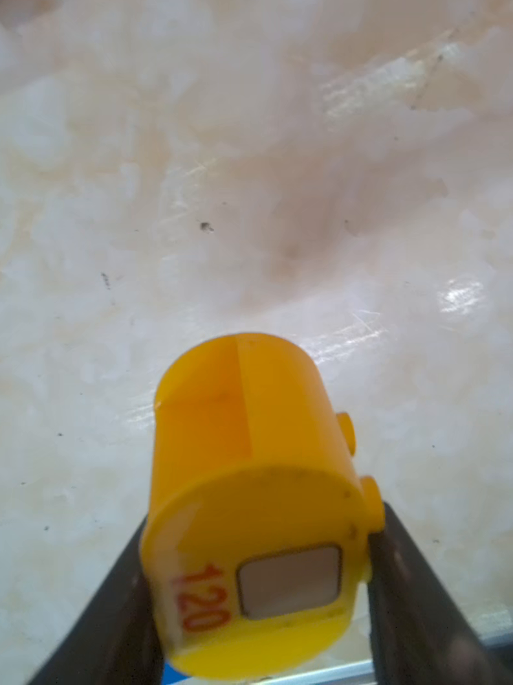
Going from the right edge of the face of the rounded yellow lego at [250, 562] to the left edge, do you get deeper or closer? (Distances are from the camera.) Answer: closer
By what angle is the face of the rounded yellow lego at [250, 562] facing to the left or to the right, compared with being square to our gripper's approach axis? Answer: right by 7 degrees
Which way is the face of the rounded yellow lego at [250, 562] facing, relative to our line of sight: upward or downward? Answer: down
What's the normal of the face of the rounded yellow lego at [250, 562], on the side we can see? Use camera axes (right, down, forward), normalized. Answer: (0.11, 0.50, -0.86)
